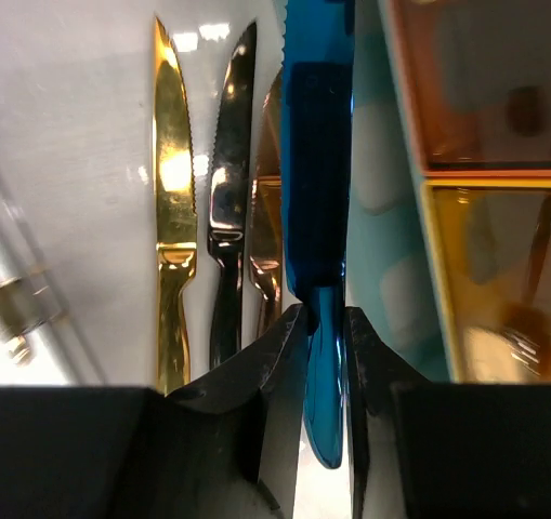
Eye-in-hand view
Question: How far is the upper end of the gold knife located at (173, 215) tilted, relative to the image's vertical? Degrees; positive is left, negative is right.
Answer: 1

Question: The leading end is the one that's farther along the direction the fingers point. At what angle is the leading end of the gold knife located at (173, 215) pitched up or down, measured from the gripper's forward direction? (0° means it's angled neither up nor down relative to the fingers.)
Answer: 49° up

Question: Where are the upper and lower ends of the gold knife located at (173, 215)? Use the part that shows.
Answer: (172, 21) and (176, 393)

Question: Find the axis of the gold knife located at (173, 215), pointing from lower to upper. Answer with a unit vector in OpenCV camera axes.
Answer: (0.03, -0.99, -0.17)

